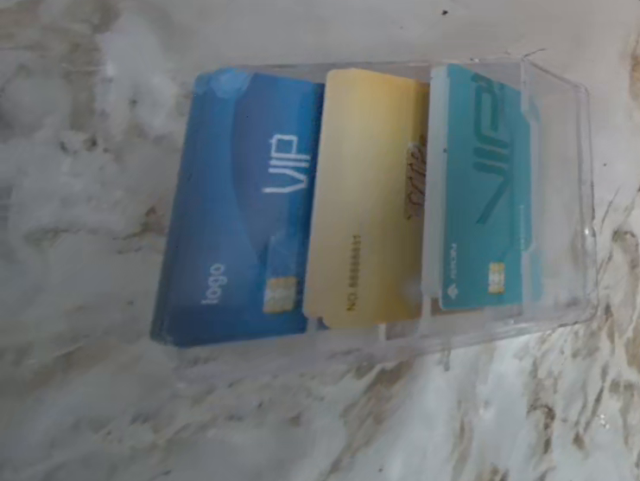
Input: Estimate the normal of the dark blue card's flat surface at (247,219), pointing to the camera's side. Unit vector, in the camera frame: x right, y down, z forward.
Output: x=0.27, y=-0.17, z=-0.95
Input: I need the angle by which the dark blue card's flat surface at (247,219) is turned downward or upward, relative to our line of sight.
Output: 11 deg upward
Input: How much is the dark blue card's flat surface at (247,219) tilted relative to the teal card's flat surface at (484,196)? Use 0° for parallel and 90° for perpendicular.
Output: 20 deg
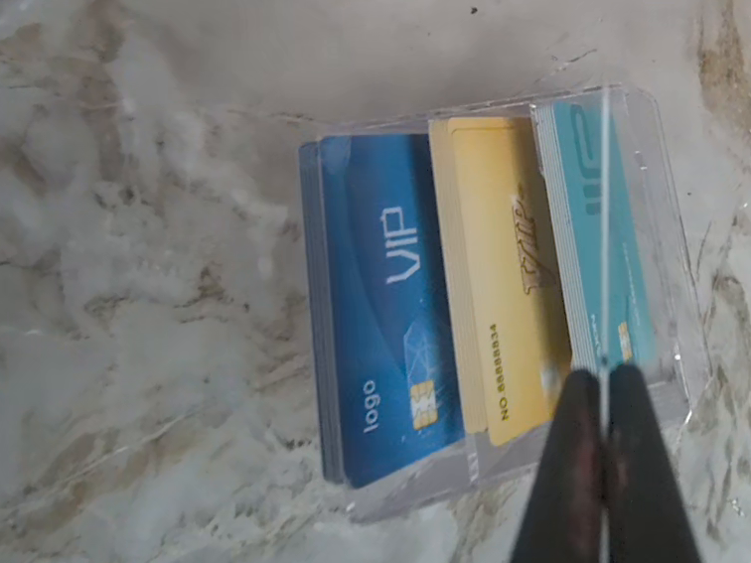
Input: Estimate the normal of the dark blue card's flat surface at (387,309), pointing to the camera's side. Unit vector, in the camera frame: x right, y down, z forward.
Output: x=0.50, y=-0.06, z=-0.87
